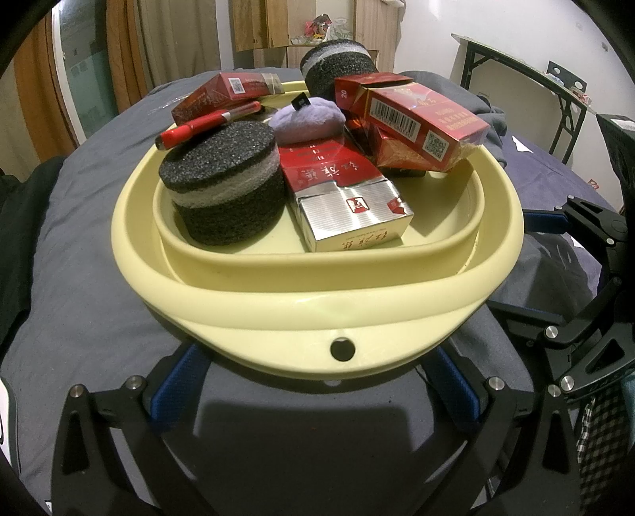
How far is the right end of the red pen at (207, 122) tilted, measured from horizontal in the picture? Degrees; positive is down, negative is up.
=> -21
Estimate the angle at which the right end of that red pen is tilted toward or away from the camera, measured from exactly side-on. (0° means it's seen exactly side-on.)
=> away by 47°
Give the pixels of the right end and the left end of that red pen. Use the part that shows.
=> (261, 104) and (156, 146)
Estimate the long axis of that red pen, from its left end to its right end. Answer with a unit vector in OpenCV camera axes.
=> (0.36, -0.64, 0.68)
